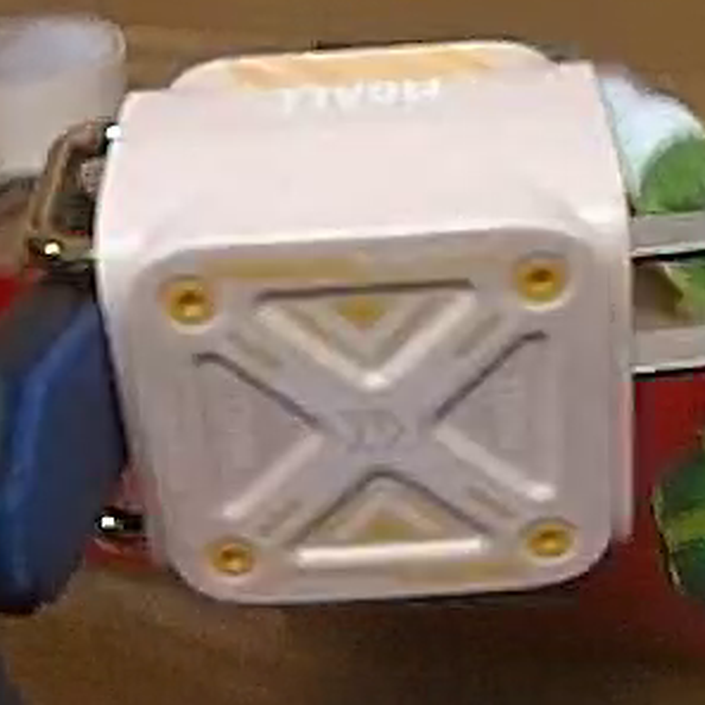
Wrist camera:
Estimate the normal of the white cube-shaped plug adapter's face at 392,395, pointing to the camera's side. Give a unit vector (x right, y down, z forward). x=0.03, y=0.54, z=-0.84
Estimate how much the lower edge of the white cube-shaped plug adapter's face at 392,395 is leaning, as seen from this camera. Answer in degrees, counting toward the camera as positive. -34
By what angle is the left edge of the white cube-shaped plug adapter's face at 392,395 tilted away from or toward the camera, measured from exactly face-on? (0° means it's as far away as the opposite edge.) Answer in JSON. {"direction": "toward", "degrees": 4}
